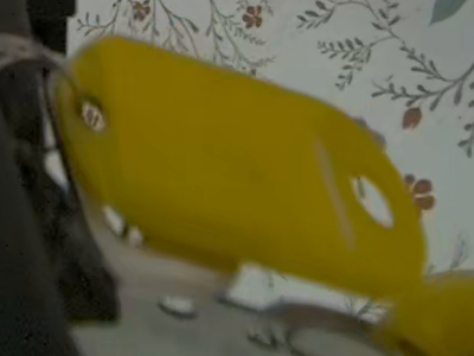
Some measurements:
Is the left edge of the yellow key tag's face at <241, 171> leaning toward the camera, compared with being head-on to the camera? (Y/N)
Y
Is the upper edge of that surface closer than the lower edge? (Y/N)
N
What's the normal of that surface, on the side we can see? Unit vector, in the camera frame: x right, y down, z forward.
x=0.51, y=-0.45, z=-0.73
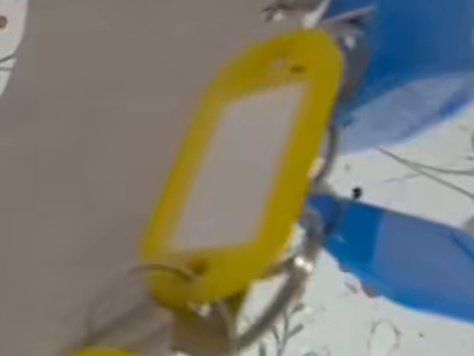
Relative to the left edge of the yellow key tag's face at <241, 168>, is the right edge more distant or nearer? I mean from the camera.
nearer
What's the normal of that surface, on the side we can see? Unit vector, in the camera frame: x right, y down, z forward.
x=-0.44, y=-0.62, z=-0.65
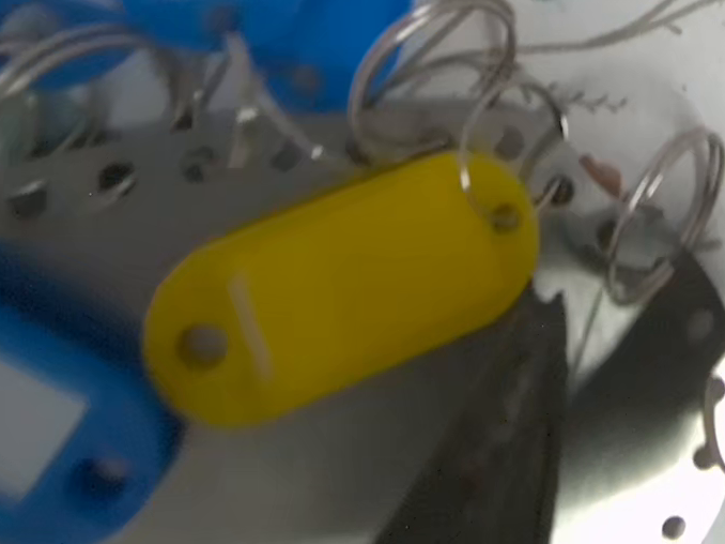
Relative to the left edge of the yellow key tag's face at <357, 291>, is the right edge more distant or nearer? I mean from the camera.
nearer
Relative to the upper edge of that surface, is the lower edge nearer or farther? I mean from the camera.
farther
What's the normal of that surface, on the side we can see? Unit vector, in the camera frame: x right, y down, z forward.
x=-0.17, y=0.35, z=-0.92
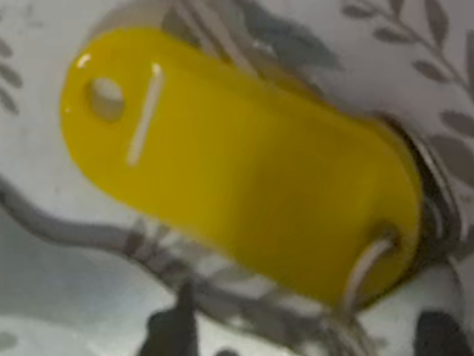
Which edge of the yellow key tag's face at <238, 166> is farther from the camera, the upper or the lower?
the lower edge
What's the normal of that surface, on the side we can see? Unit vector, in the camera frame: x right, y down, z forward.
x=-0.25, y=0.37, z=-0.89
